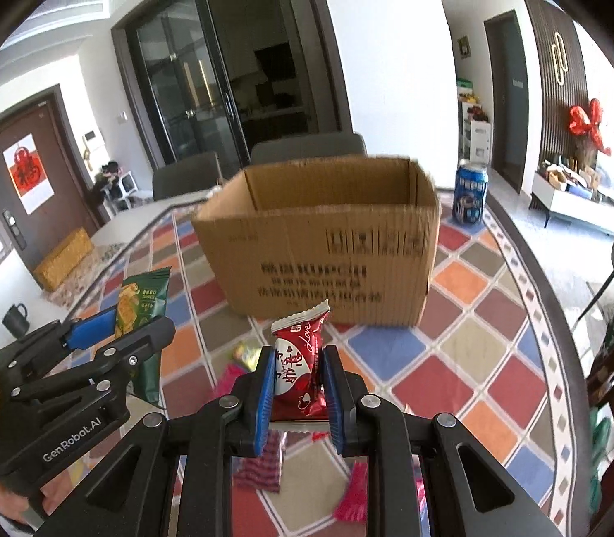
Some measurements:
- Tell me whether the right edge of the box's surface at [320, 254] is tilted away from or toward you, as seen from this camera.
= Toward me
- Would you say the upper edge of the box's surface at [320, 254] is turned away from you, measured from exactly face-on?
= No
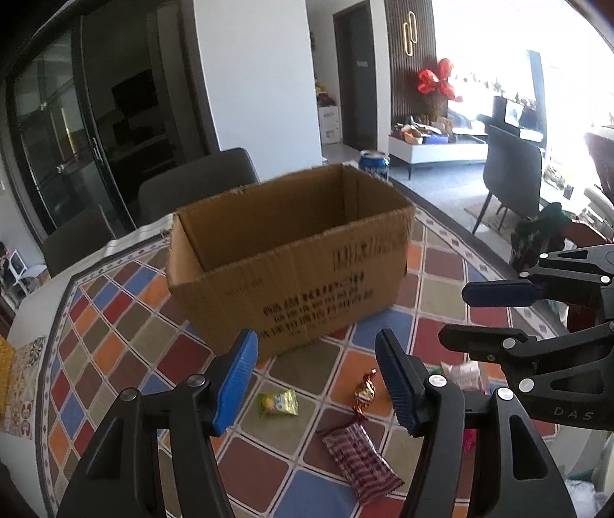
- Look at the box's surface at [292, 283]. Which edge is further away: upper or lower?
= The lower edge
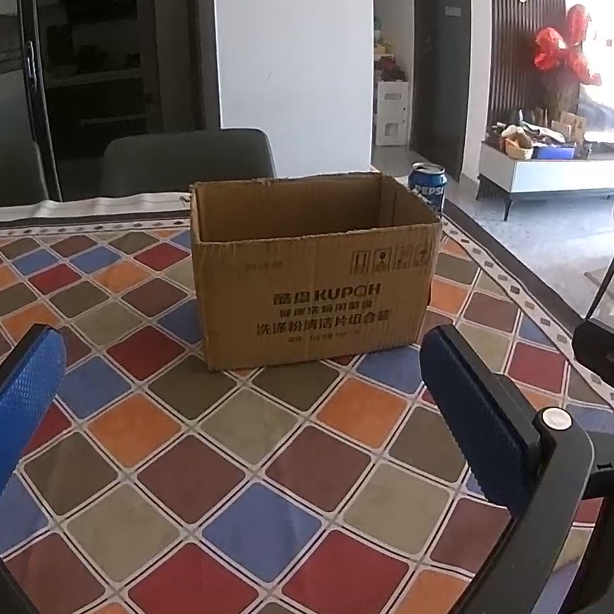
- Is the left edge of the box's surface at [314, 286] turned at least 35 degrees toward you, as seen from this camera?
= No
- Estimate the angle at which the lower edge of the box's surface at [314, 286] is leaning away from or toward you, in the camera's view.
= 36 degrees away from me
